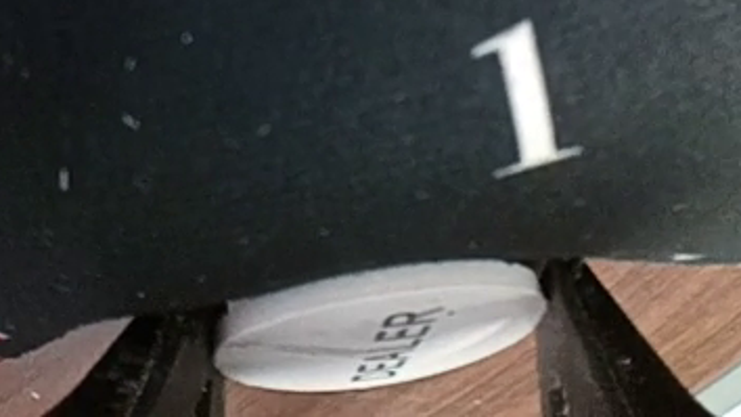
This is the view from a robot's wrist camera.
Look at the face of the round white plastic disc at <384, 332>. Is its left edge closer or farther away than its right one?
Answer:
closer
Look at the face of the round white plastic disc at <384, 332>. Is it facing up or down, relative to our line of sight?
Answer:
down
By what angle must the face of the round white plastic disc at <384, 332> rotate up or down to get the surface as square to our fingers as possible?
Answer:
turn it 9° up
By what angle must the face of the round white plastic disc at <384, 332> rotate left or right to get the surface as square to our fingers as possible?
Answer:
turn it 9° left
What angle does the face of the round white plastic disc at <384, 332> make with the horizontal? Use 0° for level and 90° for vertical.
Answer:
15°
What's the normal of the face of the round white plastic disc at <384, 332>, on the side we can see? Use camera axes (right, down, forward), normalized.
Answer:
[0.13, 0.82, -0.56]
